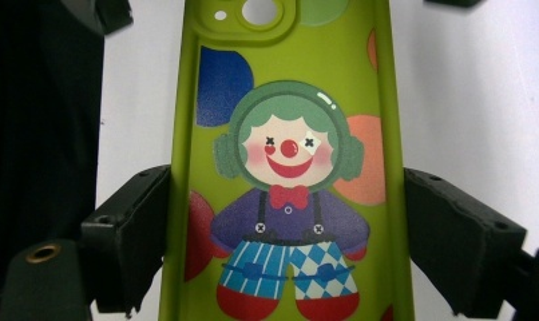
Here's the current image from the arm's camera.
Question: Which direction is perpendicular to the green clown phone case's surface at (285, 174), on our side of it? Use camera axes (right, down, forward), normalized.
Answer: x=0.03, y=-0.20, z=-0.98

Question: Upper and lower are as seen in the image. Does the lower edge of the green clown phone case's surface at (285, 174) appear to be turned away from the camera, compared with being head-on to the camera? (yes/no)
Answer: no

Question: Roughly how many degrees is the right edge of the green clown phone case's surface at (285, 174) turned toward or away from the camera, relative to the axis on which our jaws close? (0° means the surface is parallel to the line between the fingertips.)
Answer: toward by 1°

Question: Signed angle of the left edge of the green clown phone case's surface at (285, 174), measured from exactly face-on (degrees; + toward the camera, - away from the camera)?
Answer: 5

